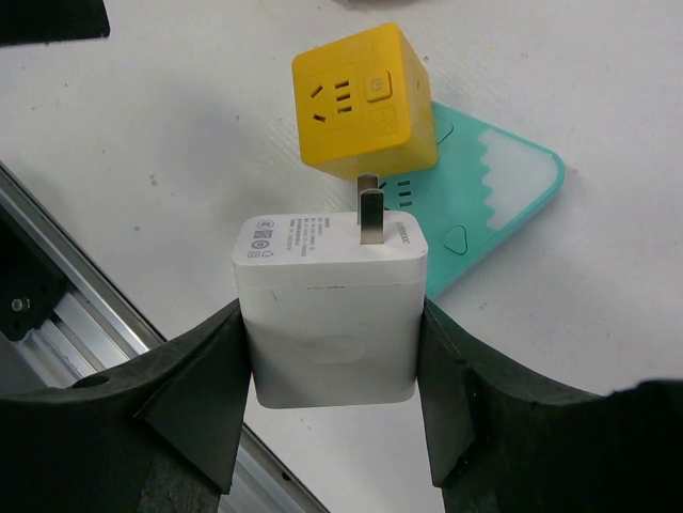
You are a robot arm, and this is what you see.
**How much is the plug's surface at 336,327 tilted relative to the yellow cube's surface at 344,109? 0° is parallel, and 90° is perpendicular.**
39°.

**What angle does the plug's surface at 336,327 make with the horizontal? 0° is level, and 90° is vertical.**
33°.

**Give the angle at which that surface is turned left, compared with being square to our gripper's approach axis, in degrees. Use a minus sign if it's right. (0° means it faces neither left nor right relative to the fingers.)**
-4

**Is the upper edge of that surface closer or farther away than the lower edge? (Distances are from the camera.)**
Closer.

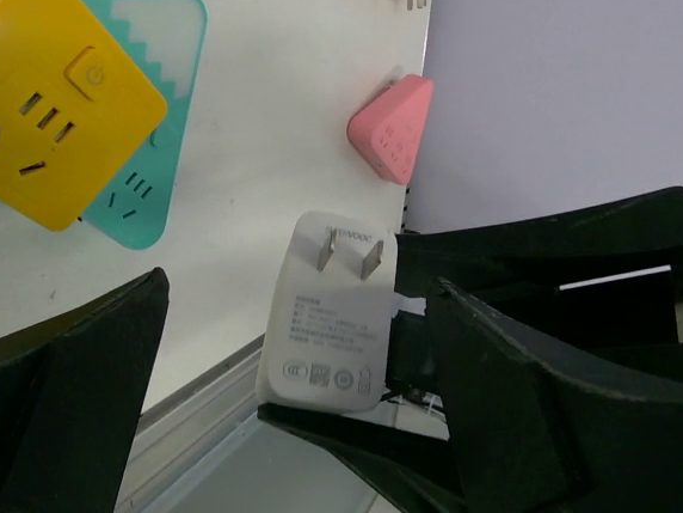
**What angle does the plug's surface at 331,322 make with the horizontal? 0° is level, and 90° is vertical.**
58°.

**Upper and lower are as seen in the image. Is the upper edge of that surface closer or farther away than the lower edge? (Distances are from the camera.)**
Farther away.

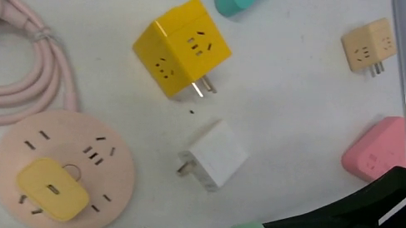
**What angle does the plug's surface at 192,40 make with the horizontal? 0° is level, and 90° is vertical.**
1°.

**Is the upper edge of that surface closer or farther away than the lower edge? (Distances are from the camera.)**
Farther away.

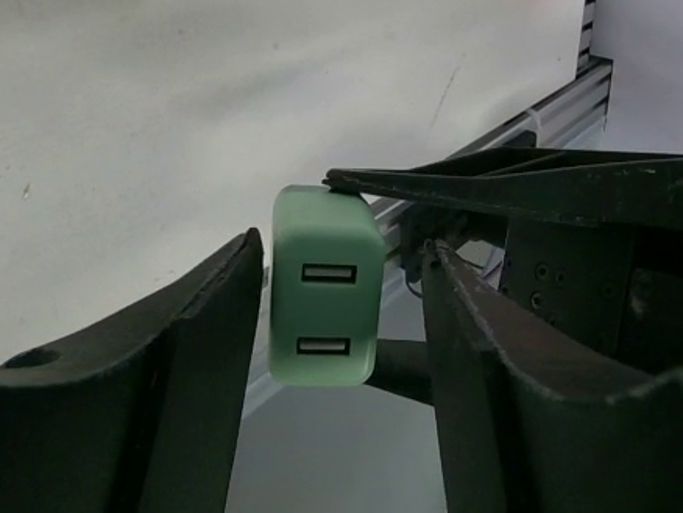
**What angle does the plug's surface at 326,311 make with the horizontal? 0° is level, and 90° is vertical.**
41°.

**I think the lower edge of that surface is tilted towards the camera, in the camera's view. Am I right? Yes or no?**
No.

